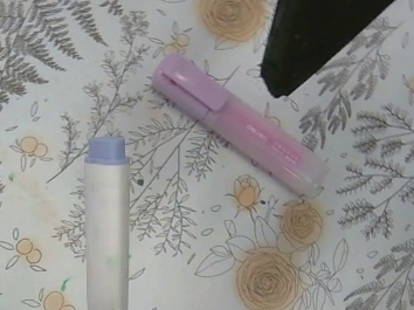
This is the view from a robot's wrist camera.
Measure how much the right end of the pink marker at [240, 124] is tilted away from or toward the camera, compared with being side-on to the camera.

5° away

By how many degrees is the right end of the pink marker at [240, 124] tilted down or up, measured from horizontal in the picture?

37° down

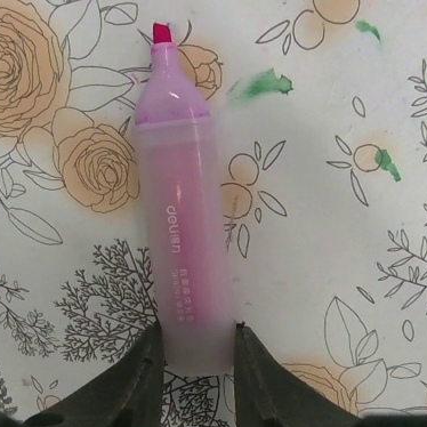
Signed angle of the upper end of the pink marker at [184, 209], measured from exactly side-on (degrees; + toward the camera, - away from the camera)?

7

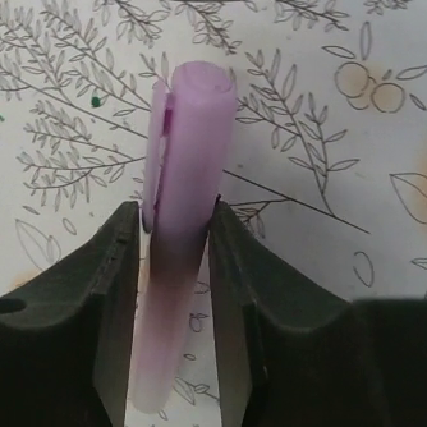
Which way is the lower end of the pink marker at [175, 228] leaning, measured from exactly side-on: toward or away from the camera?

Away

